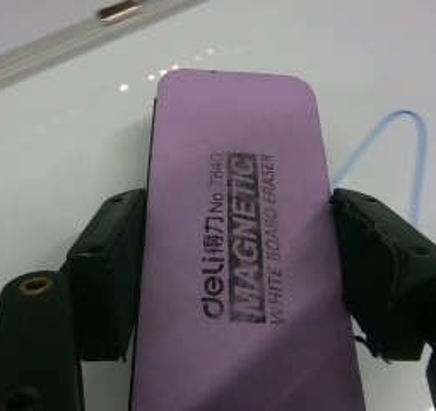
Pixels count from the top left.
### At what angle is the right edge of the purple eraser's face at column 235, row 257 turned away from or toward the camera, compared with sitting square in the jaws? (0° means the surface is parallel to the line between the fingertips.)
4 deg away

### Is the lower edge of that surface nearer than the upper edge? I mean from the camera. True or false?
true

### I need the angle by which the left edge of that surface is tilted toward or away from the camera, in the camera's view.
9 deg toward

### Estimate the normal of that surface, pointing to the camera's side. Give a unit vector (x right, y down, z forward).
x=0.11, y=-0.42, z=-0.90

